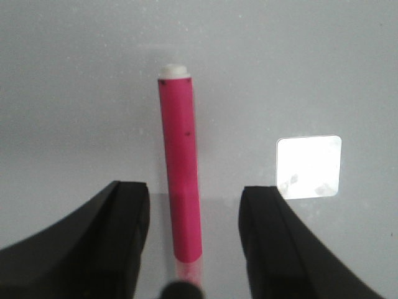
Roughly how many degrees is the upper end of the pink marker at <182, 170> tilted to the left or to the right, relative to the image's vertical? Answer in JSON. {"direction": "left", "degrees": 4}
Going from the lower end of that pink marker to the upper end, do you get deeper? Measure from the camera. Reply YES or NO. NO
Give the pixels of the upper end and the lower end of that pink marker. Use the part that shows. <174, 64> and <190, 286>
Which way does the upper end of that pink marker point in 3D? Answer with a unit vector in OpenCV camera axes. (-0.05, -0.94, -0.33)
